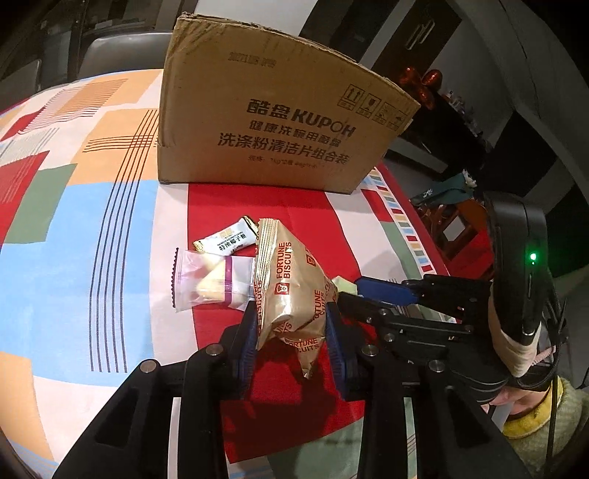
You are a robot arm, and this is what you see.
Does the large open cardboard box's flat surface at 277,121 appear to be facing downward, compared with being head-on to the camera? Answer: yes
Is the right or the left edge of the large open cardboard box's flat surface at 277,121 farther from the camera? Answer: right
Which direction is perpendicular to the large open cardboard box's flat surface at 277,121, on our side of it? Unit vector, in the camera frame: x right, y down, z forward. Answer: (0.26, 0.85, -0.46)
